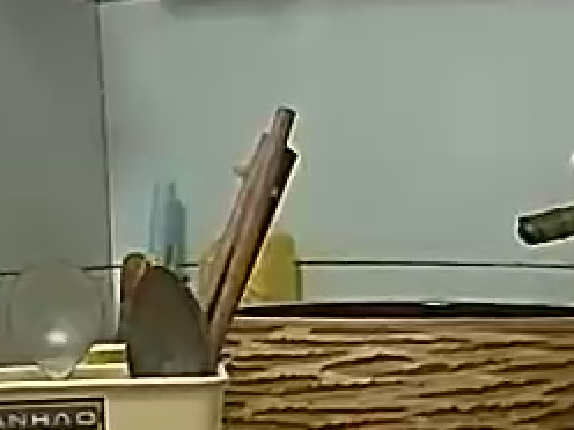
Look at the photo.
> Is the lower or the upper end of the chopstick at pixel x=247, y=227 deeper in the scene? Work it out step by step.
Ends: upper x=289, y=107; lower x=204, y=348
Axis, lower to upper (right, down, forward): (0.31, -0.88, 0.37)
Result: upper
